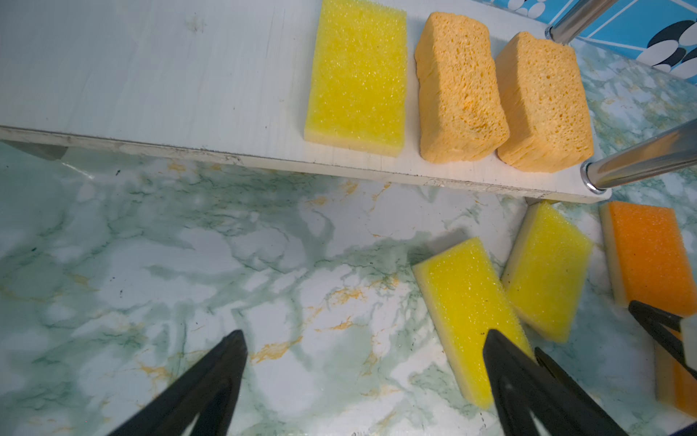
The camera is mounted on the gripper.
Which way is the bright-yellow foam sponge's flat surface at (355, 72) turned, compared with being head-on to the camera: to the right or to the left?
To the right
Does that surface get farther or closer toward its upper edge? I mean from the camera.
Farther
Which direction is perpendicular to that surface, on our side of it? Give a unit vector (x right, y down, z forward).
x=0.18, y=-0.21, z=-0.96
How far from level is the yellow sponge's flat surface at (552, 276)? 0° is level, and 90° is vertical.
1°
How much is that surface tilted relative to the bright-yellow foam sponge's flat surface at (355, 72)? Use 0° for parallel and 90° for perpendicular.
1°
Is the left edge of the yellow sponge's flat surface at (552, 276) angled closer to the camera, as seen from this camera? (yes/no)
Yes
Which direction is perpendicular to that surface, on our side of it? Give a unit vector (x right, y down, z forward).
x=0.16, y=-0.22, z=-0.96
